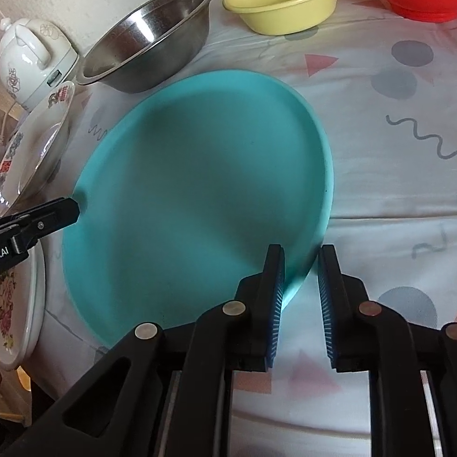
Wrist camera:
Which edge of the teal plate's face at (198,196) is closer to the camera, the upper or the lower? lower
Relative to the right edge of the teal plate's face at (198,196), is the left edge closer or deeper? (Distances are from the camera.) deeper
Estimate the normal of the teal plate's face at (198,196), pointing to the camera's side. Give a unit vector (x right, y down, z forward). x=-0.43, y=-0.32, z=-0.84
